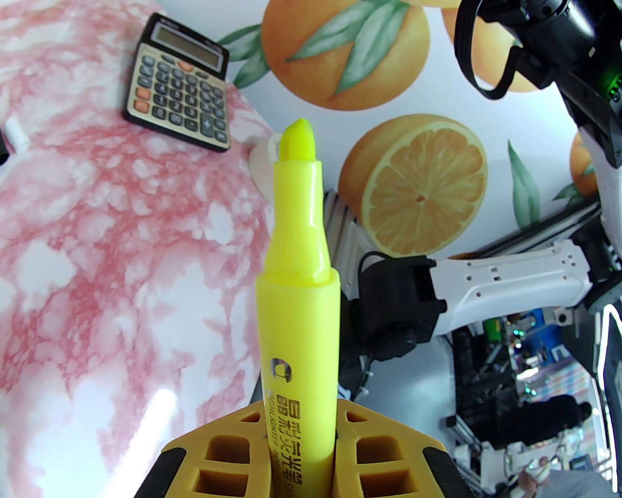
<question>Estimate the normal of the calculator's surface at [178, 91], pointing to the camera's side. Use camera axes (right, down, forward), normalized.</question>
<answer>x=0.80, y=-0.29, z=-0.52</answer>
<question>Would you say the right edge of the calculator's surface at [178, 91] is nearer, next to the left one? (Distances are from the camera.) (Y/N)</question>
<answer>N</answer>
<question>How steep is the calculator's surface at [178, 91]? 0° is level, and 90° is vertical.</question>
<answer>6°.</answer>
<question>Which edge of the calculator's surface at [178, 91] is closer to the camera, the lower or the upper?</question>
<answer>The lower edge.</answer>
